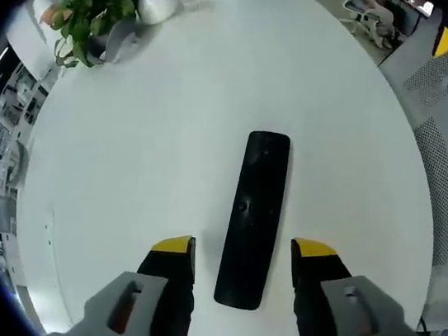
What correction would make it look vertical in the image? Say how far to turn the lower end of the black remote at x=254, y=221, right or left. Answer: turn it 12° right
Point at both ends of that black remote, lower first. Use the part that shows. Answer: x=233, y=307 and x=270, y=132
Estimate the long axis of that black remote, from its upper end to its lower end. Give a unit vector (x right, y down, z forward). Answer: [-0.24, 0.94, -0.25]
